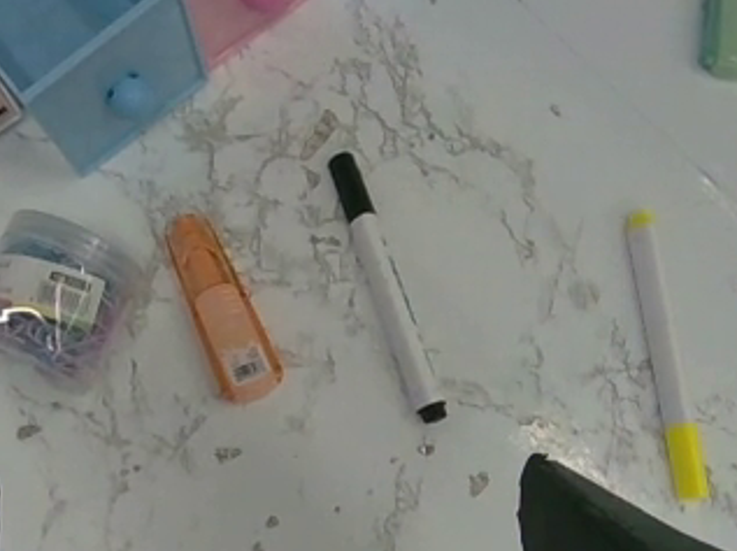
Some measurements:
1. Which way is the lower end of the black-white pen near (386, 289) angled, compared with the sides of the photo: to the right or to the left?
right
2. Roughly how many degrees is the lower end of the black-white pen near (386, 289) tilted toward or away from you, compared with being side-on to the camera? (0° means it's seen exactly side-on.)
15° toward
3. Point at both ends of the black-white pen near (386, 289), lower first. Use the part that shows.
(432, 422) and (338, 154)
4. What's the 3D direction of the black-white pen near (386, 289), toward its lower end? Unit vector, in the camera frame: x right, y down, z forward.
(0.32, 0.91, -0.27)
